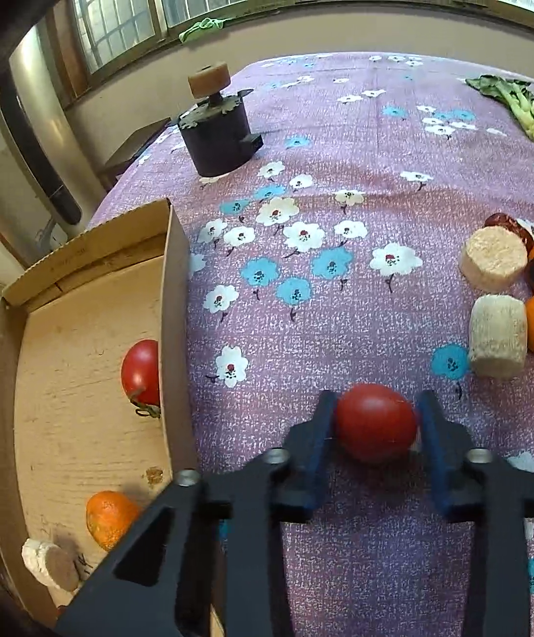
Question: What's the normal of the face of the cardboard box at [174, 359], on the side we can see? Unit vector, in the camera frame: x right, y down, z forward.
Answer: x=0.98, y=-0.18, z=-0.02

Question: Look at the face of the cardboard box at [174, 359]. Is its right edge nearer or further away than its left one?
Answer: further away

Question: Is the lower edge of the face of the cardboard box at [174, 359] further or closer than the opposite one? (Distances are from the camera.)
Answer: closer

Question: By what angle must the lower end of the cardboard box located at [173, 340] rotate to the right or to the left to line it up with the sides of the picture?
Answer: 0 deg

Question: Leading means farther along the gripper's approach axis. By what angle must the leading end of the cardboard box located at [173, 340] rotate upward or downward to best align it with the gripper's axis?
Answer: turn it 46 deg downward

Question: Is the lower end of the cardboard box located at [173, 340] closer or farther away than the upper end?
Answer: closer

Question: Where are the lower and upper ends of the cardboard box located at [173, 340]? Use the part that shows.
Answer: [186, 470] and [186, 209]

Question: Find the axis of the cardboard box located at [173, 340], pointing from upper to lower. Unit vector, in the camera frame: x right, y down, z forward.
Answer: x=0.14, y=0.83, z=-0.54

